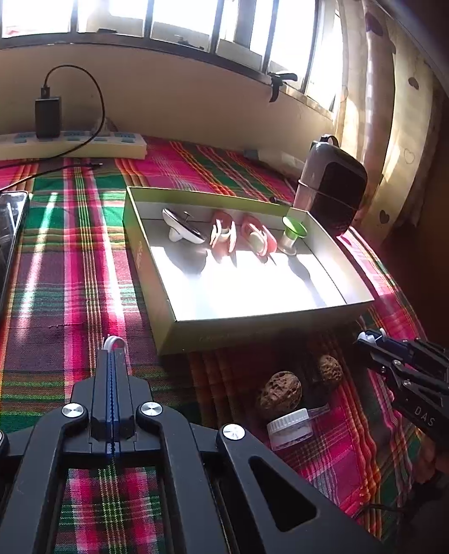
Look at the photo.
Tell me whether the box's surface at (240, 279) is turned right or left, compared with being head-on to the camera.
Right
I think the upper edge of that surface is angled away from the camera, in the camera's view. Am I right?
Yes
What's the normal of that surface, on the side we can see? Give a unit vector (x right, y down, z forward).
(0.40, -0.67, -0.62)
